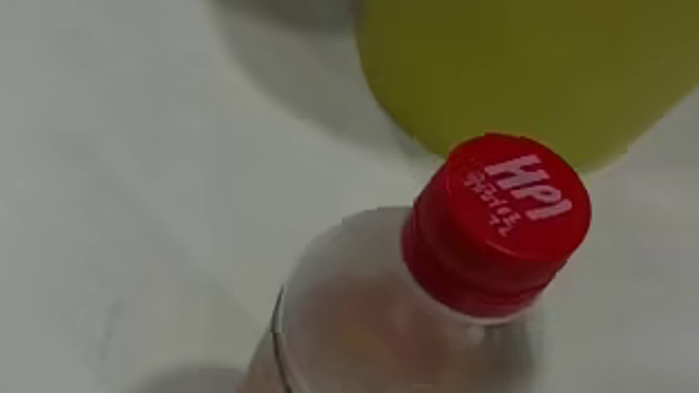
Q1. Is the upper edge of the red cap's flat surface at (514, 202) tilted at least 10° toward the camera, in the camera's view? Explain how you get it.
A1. Normal (right, down, forward): (0.24, -0.53, -0.81)
Result: No

